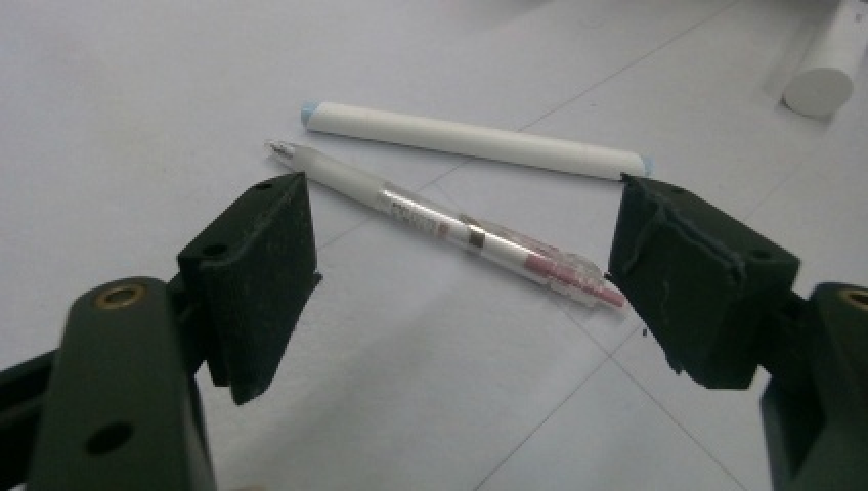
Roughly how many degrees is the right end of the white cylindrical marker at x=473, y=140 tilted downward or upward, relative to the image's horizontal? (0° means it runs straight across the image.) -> 10 degrees down
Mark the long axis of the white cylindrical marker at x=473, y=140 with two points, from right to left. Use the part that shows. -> x=650, y=171 and x=301, y=112
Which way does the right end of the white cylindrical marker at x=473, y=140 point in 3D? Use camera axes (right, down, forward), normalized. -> [0.98, 0.17, -0.03]
